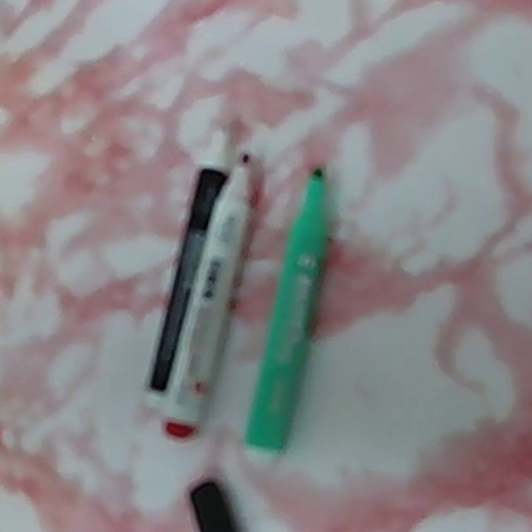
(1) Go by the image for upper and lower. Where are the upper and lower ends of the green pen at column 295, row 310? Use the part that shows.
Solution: column 322, row 169 and column 265, row 450
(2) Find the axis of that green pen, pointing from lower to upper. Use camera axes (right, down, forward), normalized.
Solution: x=0.20, y=-0.96, z=0.21
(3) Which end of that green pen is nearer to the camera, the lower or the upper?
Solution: lower
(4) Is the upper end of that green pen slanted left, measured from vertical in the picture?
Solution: no
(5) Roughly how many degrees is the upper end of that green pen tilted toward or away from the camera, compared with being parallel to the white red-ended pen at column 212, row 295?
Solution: 1° away
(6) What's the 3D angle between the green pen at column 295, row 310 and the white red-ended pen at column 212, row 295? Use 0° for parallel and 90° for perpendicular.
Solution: 2°
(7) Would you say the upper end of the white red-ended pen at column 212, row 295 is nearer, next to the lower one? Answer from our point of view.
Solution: no
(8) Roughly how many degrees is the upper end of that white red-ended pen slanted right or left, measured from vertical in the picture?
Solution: 14° right
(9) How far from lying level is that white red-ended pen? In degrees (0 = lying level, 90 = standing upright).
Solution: 1°
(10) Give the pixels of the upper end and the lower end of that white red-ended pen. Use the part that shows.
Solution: column 246, row 153 and column 177, row 437
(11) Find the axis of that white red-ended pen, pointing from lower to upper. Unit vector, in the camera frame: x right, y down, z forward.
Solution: x=0.22, y=-0.96, z=0.19
